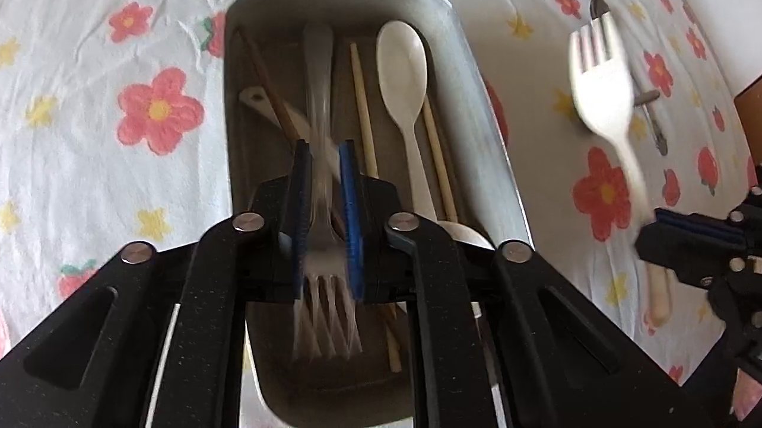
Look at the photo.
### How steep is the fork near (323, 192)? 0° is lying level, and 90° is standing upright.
1°

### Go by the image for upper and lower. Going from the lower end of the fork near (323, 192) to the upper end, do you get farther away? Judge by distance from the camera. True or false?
true

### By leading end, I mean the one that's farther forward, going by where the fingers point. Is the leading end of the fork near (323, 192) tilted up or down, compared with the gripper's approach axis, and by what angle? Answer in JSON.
{"direction": "up", "degrees": 43}

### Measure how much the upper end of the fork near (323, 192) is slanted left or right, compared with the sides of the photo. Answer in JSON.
{"direction": "left", "degrees": 2}

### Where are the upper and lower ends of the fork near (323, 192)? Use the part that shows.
(317, 23) and (330, 357)

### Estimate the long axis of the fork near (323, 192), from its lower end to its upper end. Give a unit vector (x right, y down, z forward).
[-0.09, -0.99, 0.12]

